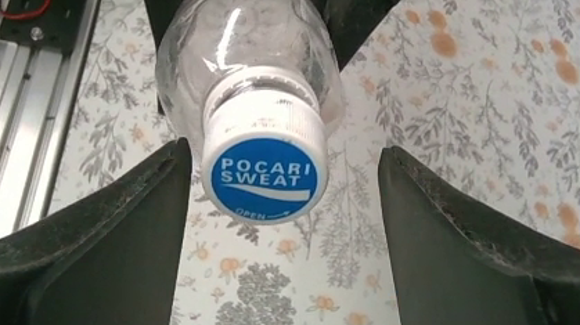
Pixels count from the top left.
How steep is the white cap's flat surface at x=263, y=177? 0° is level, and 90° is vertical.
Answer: 60 degrees
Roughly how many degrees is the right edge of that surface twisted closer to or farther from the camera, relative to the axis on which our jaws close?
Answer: 2 degrees farther from the camera
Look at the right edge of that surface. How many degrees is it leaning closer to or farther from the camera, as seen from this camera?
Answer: 0 degrees
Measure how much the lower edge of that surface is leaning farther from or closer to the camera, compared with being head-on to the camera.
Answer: 39 degrees farther from the camera
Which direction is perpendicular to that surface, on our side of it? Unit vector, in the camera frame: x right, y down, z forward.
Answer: (0.03, 0.61, -0.79)
